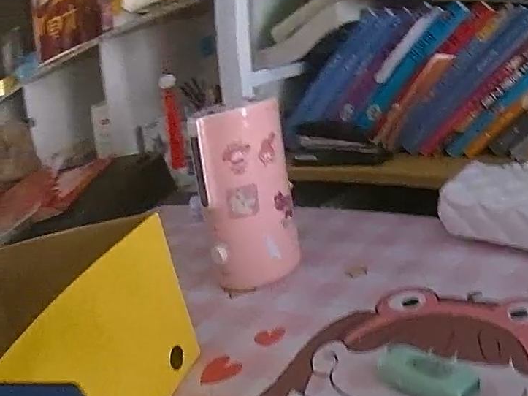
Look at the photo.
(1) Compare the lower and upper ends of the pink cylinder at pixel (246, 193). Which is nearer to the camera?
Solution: the upper end
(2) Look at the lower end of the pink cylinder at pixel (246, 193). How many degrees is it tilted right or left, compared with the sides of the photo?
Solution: right by 11°
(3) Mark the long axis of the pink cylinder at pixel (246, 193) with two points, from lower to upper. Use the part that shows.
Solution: (267, 283) and (231, 102)
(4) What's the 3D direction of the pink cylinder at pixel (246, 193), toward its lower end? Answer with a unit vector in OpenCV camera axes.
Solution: (0.23, 0.93, 0.27)
